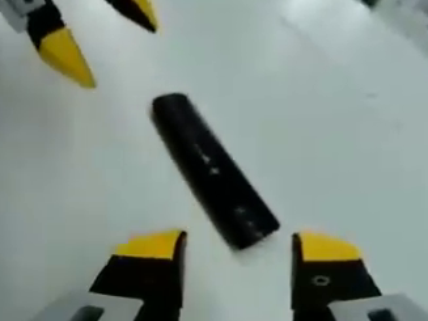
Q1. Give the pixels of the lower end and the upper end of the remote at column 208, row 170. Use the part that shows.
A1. column 257, row 244 and column 162, row 93

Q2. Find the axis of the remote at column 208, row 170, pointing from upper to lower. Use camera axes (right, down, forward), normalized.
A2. x=0.49, y=0.77, z=-0.41

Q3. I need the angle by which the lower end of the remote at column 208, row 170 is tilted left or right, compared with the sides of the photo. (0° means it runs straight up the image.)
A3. 32° right

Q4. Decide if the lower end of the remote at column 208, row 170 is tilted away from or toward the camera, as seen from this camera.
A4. toward

